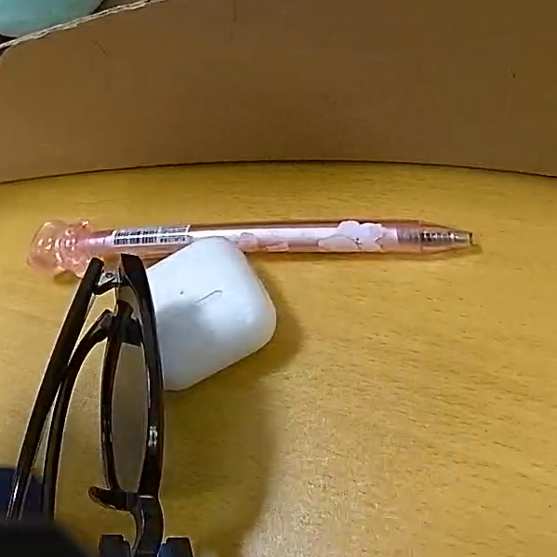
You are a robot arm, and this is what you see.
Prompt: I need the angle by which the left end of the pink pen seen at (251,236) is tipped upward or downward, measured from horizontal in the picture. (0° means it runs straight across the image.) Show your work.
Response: Ends: left (27,248); right (473,242)
Result: 1 degree down

